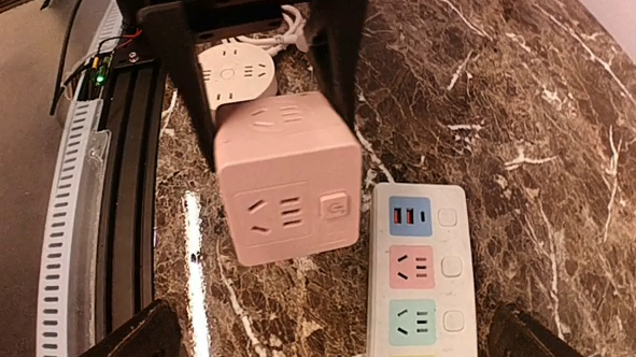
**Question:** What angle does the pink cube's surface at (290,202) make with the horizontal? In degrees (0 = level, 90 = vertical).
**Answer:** 65 degrees

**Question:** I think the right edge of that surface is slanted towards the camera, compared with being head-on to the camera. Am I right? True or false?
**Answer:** false

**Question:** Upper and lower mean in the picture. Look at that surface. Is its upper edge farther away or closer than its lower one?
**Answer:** closer

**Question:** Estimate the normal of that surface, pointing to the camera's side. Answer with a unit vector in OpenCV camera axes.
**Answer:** (0.25, 0.56, -0.79)

